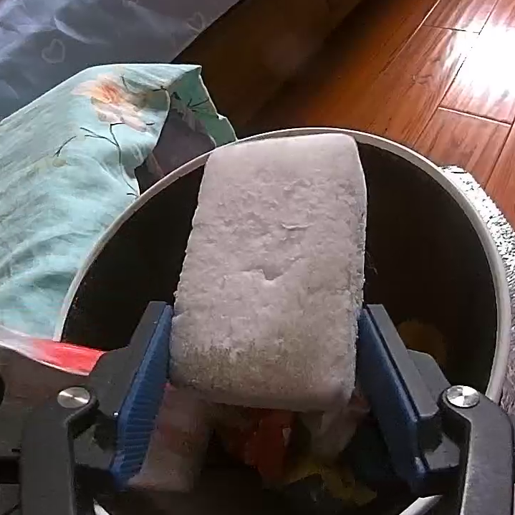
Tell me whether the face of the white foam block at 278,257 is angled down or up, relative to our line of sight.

up

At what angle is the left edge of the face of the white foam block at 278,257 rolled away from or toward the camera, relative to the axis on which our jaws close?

away by 15°

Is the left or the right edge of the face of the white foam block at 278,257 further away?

left

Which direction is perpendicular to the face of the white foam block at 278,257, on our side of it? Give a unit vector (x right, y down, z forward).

(-0.25, -0.42, -0.87)

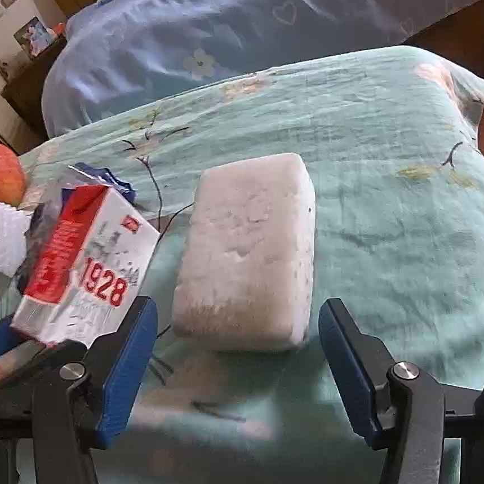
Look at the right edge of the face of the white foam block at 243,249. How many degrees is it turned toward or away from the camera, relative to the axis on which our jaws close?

toward by 23°

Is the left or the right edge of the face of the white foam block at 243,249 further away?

left

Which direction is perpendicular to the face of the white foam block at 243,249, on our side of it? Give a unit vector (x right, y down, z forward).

(-0.38, -0.48, -0.79)

